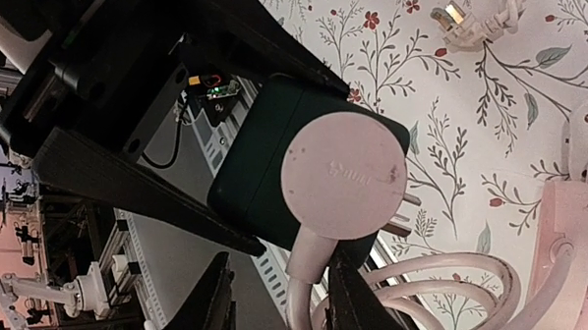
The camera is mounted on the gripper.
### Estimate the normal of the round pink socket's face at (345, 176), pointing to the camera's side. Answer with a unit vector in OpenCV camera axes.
[0.00, -0.15, -0.99]

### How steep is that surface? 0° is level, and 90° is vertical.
43 degrees

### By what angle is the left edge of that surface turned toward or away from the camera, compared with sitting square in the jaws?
Away from the camera by 2 degrees

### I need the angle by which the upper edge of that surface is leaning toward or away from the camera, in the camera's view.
Away from the camera by 7 degrees

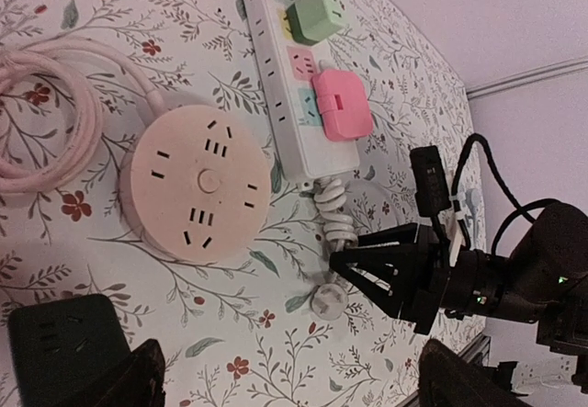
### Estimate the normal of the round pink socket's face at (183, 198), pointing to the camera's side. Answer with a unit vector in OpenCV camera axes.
[0.68, -0.10, -0.73]

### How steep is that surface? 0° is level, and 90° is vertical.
1 degree

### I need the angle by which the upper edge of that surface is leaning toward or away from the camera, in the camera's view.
Away from the camera by 7 degrees

